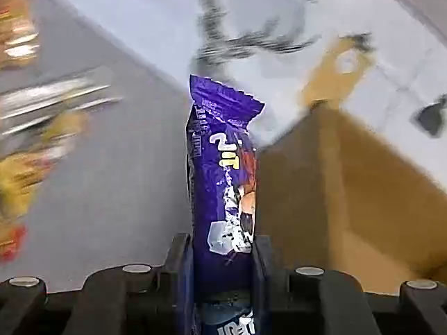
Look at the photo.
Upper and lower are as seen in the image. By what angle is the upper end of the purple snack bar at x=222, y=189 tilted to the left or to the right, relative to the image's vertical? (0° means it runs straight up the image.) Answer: 1° left
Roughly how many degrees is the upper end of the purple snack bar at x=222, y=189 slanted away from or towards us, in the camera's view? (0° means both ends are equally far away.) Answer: 25° away
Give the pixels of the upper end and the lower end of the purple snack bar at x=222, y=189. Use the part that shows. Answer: x=221, y=75 and x=224, y=302
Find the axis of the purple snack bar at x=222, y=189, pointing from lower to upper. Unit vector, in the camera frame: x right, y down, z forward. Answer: x=-0.01, y=-0.90, z=0.44
